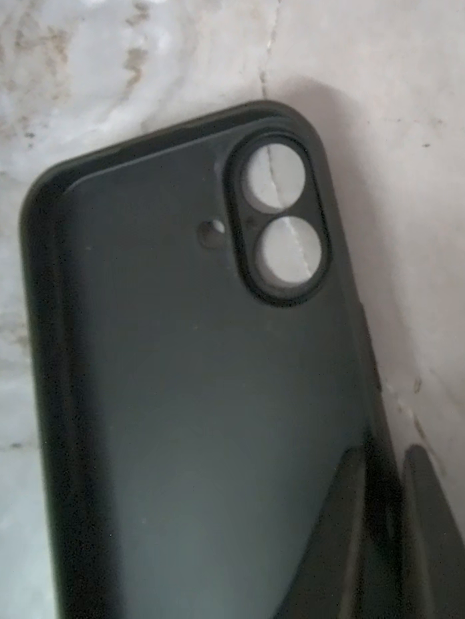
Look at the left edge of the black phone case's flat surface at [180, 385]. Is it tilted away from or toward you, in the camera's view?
Away.
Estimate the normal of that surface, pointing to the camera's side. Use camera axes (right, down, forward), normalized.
(-0.41, 0.01, -0.91)
